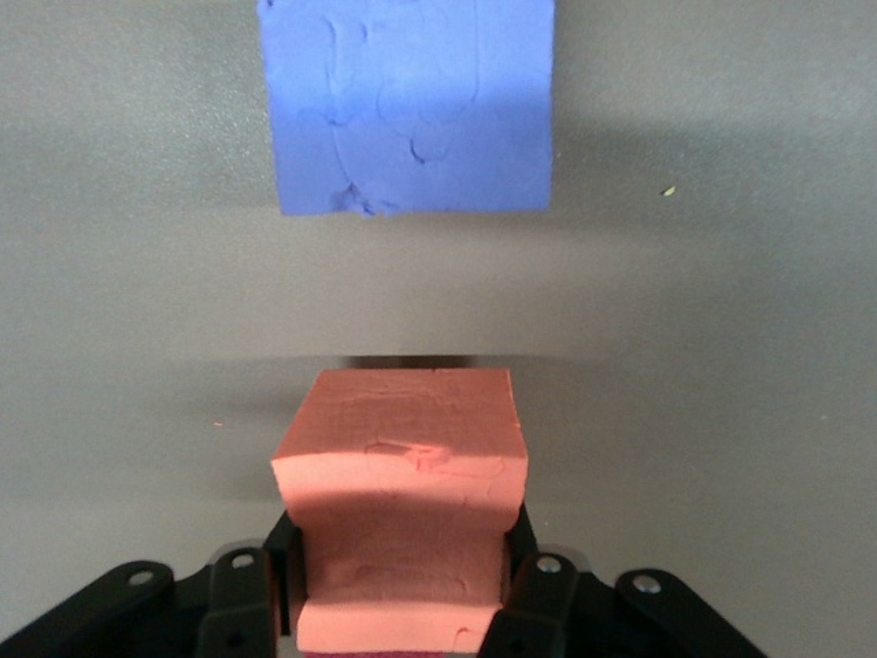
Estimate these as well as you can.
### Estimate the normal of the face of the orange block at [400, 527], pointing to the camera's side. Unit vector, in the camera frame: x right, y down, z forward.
[0.00, 0.27, -0.96]

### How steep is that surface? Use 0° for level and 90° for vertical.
3°

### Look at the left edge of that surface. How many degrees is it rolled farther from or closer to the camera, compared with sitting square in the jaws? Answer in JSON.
{"direction": "none", "degrees": 0}

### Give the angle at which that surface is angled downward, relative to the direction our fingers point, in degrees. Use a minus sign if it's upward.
11

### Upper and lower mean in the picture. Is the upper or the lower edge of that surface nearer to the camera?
upper

